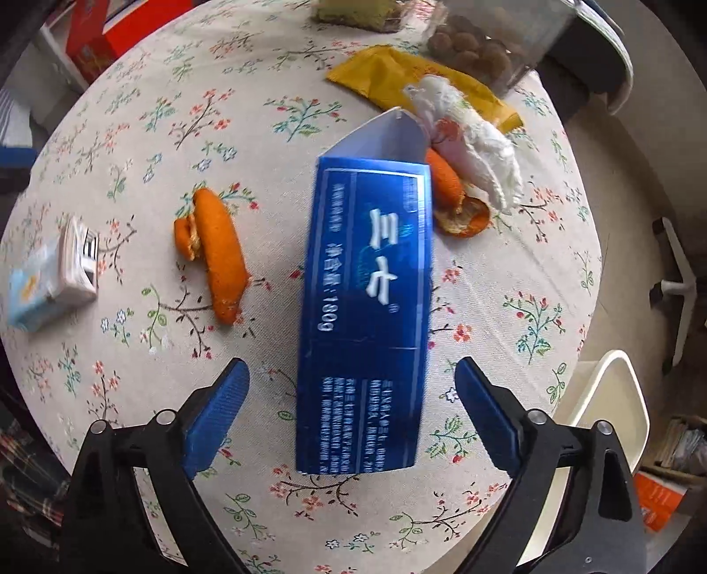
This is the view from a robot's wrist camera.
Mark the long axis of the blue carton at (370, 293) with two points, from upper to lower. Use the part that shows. (382, 106) and (353, 479)
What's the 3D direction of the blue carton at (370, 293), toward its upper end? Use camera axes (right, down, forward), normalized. [0.08, -0.99, 0.08]
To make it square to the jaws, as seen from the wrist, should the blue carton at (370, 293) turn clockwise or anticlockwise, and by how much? Turn it anticlockwise by 5 deg.
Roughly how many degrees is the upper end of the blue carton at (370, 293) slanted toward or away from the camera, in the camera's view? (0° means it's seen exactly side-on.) Away by 6 deg.
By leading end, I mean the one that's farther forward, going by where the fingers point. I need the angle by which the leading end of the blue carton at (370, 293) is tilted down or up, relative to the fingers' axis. Up by 71 deg.
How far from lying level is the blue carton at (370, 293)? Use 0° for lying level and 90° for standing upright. 3 deg.
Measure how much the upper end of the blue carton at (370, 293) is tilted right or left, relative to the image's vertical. Right by 4 deg.
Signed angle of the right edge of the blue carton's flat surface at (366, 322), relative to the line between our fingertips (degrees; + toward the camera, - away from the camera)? -4
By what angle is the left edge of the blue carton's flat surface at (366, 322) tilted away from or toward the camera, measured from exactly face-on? Toward by 6 deg.
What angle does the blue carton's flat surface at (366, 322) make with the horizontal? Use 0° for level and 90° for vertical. 3 deg.
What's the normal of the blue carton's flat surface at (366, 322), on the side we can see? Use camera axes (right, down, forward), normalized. [0.06, -0.08, -0.99]
